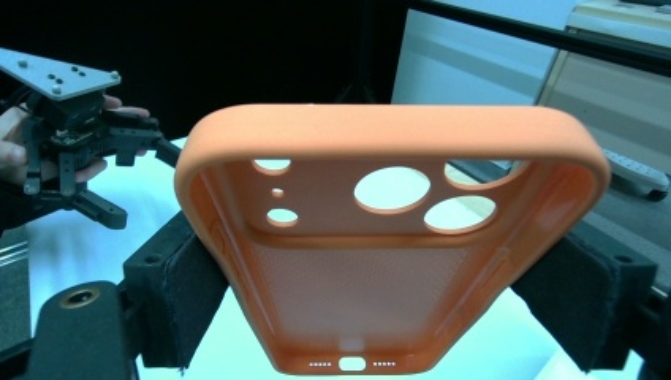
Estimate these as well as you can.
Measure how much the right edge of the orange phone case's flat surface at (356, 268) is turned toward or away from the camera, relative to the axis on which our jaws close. 0°.
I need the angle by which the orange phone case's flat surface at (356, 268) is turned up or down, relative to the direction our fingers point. Down by 29°.
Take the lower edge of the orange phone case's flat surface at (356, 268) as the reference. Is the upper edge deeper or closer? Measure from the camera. Closer.
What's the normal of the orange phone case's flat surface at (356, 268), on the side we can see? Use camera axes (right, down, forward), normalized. x=0.00, y=0.73, z=-0.68
